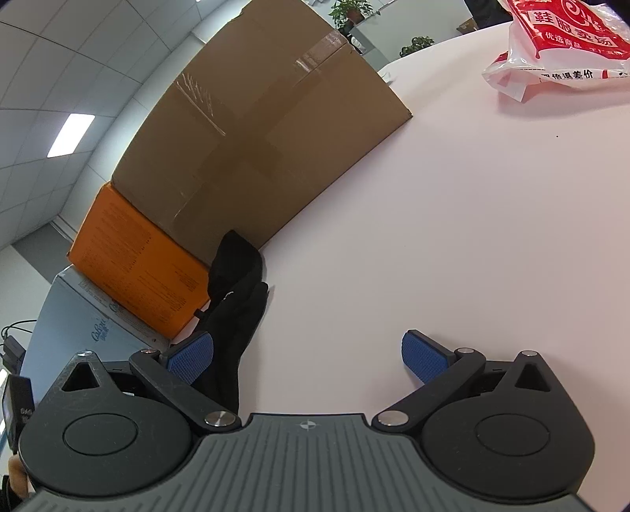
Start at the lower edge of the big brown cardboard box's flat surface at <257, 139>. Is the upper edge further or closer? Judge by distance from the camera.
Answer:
closer
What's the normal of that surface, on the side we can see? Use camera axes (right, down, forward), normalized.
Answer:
x=0.04, y=0.52, z=-0.85
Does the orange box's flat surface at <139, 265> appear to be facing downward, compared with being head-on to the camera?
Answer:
yep
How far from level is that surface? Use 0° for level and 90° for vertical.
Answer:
89 degrees
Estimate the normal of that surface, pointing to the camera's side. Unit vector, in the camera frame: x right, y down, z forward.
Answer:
x=0.15, y=0.45, z=-0.88
